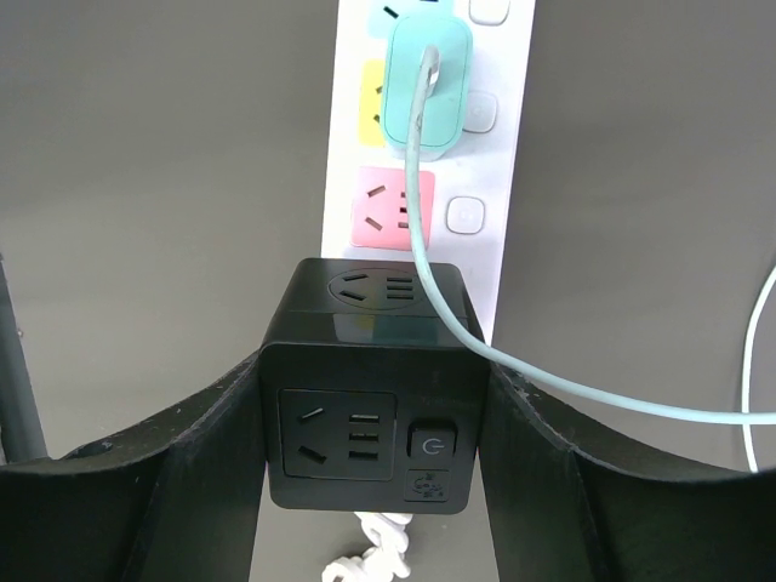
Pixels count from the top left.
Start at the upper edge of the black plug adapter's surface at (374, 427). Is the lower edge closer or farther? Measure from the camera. farther
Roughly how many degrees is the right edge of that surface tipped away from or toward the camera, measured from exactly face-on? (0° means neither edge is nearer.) toward the camera by 2°
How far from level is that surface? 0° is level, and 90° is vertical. 11°
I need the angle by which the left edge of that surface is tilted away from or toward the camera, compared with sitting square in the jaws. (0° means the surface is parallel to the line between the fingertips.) 0°
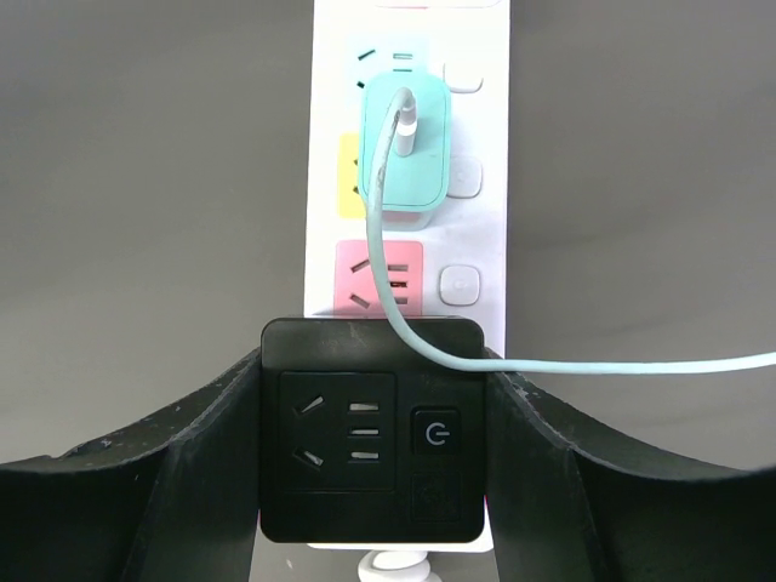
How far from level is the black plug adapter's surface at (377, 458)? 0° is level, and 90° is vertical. 2°
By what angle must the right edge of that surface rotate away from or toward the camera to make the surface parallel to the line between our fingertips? 0°
